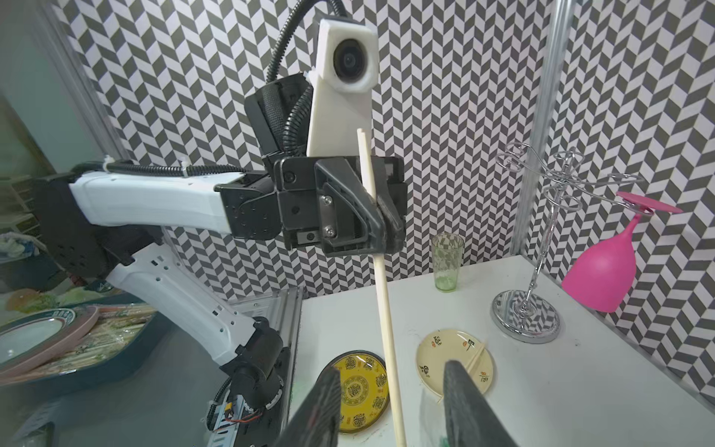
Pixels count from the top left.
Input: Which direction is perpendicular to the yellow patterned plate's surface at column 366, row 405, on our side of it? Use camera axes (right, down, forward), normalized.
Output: (-0.12, -0.91, -0.41)
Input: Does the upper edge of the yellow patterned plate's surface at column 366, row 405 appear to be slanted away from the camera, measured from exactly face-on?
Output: Yes
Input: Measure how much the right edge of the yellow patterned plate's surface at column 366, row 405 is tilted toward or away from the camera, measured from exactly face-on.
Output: 7 degrees toward
